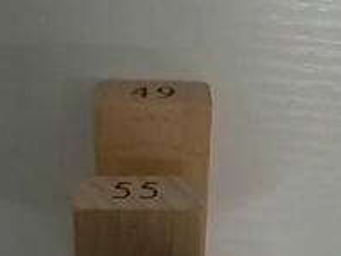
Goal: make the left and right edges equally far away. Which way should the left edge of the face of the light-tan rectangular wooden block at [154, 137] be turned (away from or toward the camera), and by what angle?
Turn it 1° toward the camera.
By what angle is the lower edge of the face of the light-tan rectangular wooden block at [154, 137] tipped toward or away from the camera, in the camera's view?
27° away.
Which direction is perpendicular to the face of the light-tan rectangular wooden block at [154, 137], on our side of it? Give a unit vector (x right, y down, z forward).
(0.00, 0.44, -0.90)
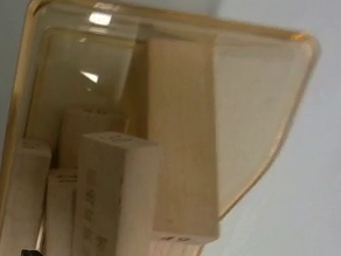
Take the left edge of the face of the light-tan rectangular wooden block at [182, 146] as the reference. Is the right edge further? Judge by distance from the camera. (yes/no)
Yes.
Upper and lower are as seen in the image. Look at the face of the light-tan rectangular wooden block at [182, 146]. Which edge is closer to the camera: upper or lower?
Lower.
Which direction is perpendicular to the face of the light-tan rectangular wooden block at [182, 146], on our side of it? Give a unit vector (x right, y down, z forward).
(0.46, -0.34, -0.82)
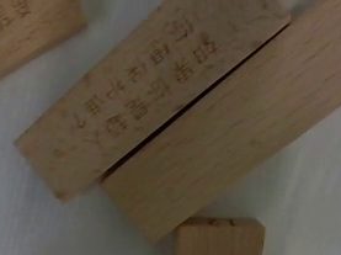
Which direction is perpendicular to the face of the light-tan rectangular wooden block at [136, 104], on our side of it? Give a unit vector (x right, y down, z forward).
(0.04, 0.05, -1.00)
